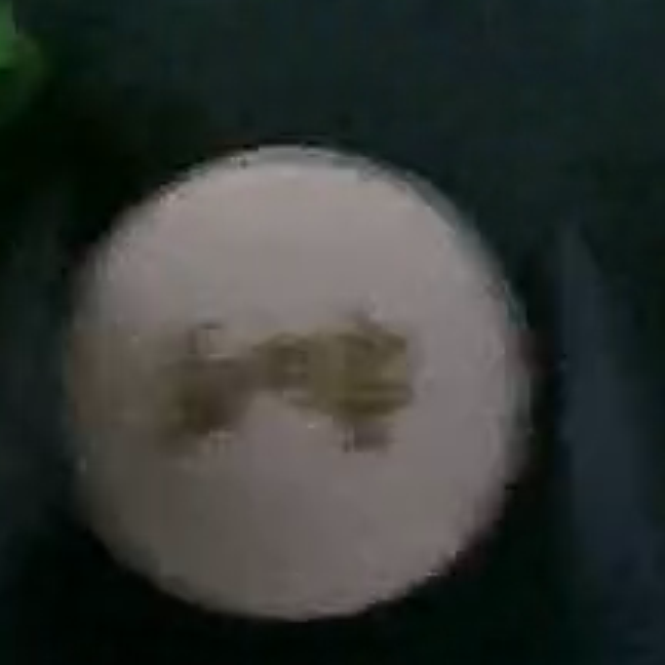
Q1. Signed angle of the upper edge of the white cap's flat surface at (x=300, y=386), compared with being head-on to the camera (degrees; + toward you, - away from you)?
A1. -4

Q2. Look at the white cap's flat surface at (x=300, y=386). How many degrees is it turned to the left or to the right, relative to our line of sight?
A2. 0 degrees

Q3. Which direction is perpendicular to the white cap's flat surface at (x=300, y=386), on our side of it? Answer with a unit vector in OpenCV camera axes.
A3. x=0.01, y=-0.10, z=-0.99

